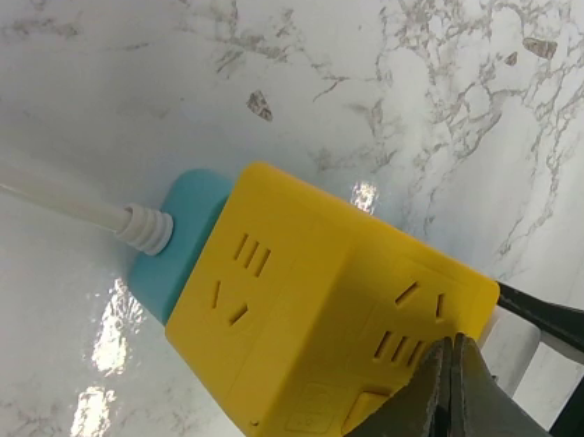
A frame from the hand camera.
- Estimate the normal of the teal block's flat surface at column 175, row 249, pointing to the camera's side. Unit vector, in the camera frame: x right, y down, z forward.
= [-0.75, -0.36, -0.55]
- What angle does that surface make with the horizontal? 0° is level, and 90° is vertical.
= 88°.
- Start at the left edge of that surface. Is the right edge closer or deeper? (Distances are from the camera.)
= Closer.
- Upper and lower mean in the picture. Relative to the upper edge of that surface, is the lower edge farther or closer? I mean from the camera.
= Closer.
